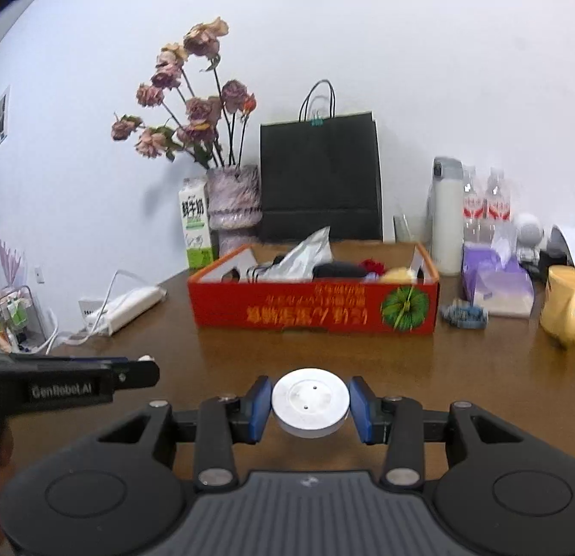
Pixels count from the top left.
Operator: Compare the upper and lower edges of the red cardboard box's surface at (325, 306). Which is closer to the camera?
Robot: The upper edge.
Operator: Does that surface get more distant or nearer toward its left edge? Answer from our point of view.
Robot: More distant.
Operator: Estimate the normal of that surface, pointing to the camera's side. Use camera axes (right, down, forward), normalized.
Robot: x=-0.25, y=0.38, z=-0.89
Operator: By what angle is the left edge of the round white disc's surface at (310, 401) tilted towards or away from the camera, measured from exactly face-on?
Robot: 3 deg away from the camera.
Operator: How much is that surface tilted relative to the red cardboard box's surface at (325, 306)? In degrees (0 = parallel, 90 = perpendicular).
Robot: 75 deg.
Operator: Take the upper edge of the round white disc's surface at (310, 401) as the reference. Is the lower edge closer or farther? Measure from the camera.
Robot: Closer.
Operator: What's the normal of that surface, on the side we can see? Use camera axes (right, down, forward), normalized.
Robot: x=-0.09, y=-0.79, z=-0.60
